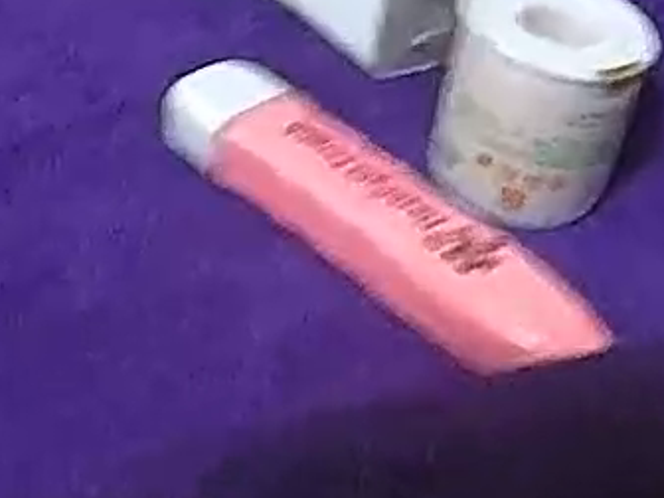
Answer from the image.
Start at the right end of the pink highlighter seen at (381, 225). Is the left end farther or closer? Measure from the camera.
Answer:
farther
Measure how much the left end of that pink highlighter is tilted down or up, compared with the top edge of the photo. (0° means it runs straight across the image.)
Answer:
up by 36 degrees
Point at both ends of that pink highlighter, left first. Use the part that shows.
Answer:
(175, 79) and (582, 380)
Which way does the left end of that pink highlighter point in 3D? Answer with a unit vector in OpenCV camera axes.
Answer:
(-0.72, -0.55, 0.43)
